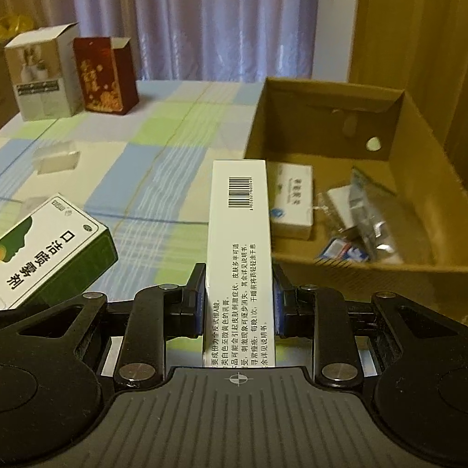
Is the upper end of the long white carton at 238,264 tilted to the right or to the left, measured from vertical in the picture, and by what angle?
0°

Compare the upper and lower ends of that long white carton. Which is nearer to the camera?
lower

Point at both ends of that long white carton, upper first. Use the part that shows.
237,160 and 239,368

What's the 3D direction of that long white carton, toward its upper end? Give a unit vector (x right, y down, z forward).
x=0.00, y=-0.86, z=0.51

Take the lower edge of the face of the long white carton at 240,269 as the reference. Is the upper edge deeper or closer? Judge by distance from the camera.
deeper

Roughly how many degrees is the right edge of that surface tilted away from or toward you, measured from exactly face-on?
toward by 2°

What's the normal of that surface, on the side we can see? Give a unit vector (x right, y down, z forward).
x=-0.05, y=-0.51, z=-0.86

